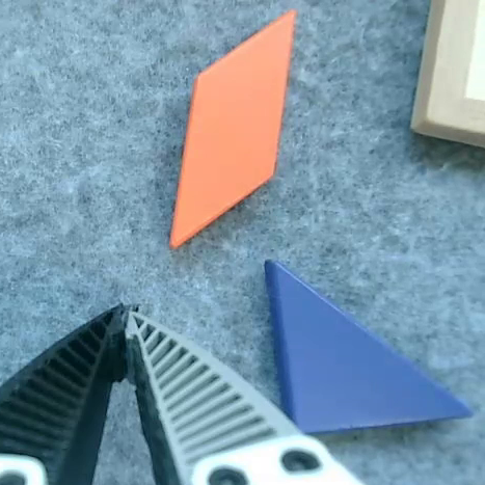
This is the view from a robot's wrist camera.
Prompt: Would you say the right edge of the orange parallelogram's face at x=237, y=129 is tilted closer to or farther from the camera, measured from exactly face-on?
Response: farther from the camera

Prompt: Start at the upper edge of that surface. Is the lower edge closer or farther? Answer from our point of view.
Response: closer

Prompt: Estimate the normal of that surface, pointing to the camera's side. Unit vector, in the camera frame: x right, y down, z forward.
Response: x=0.17, y=-0.09, z=-0.98

